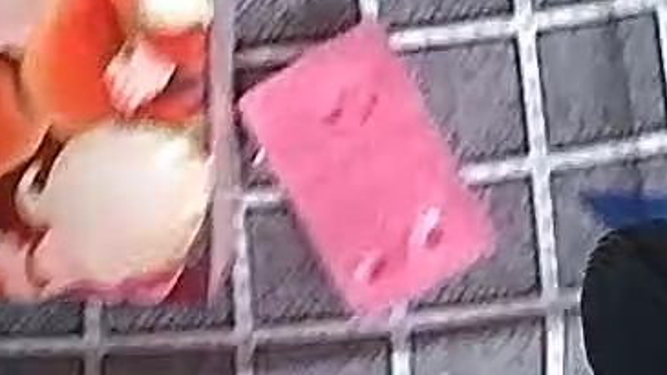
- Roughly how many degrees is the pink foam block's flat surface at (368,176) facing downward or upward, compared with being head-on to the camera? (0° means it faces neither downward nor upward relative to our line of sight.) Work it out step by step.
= Normal (right, down, forward): [-0.01, 0.11, -0.99]
Result: down by 6°
